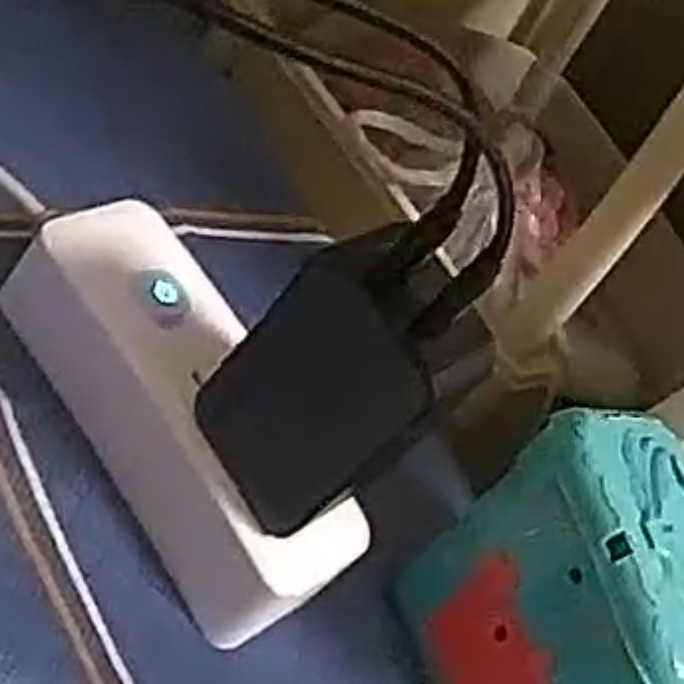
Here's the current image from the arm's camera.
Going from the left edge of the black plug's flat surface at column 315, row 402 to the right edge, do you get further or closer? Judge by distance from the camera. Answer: closer
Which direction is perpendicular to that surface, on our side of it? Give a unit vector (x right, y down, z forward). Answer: x=-0.49, y=0.29, z=-0.82
